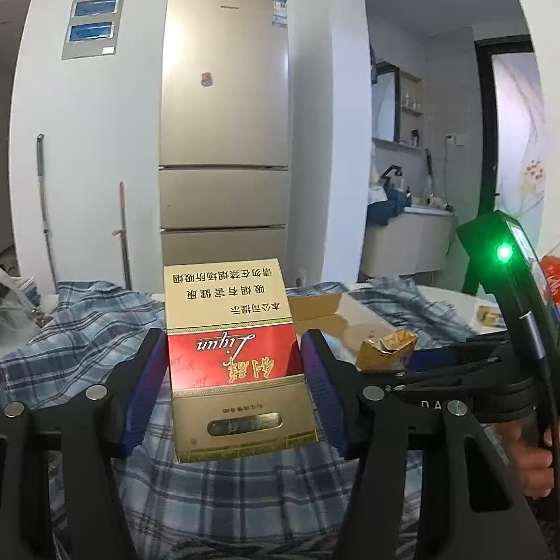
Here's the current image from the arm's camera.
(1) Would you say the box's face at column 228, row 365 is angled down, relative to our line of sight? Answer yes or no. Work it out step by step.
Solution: Normal (right, down, forward): [0.20, -0.46, -0.86]
Result: No
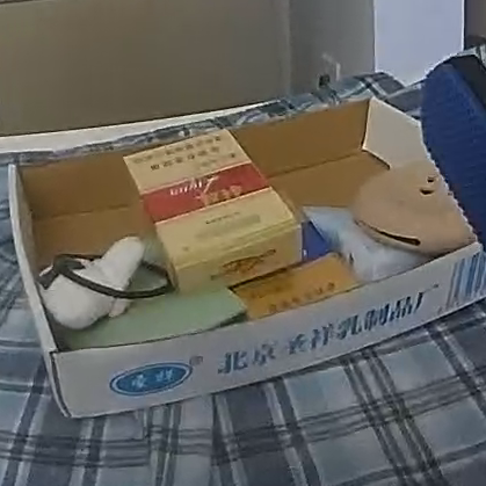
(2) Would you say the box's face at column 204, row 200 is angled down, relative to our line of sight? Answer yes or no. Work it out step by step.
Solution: Normal (right, down, forward): [-0.09, -0.73, -0.68]
Result: No
